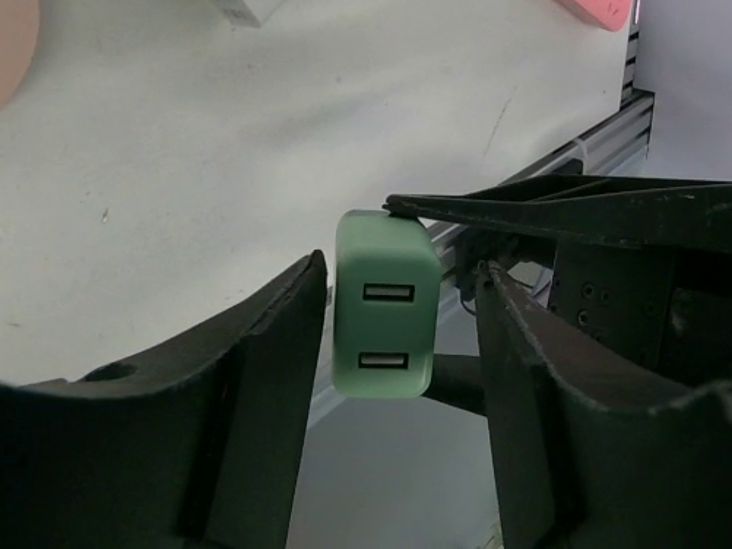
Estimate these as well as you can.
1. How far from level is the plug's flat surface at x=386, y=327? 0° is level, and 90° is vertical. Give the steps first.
Normal (right, down, forward): [0.04, 0.33, -0.94]
Up: [0.67, 0.39, -0.63]
Result: 41°
